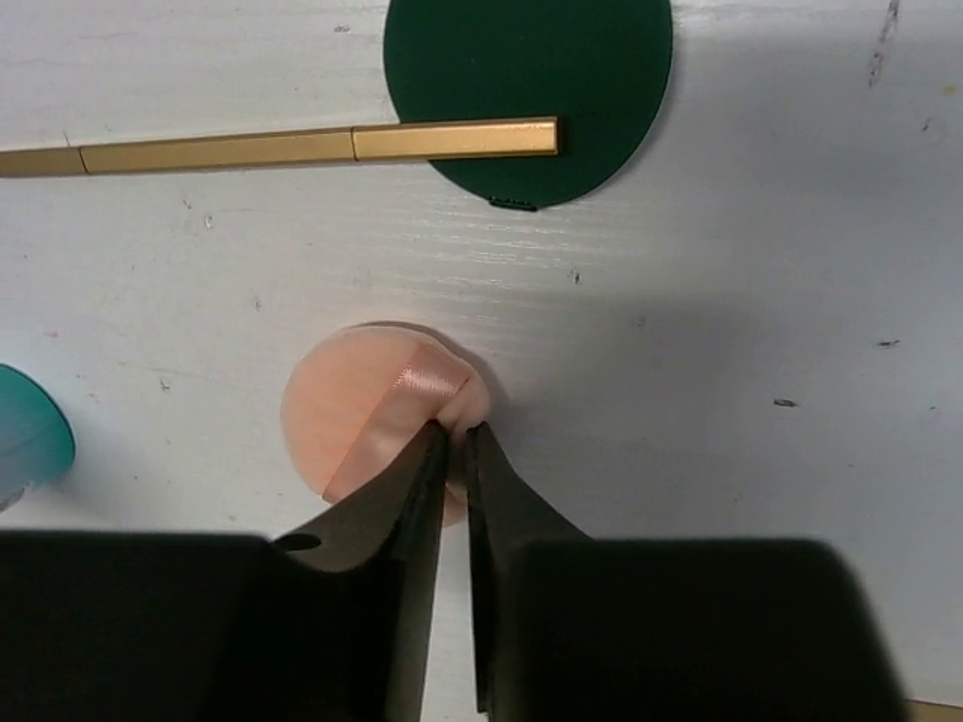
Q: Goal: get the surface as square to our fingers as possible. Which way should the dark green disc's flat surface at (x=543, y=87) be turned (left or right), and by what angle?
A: turn it right by 18°
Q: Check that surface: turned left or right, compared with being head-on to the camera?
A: left
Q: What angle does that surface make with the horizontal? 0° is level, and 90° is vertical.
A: 1°
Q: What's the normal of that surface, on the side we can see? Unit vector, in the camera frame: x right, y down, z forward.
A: [-0.28, 0.42, -0.86]
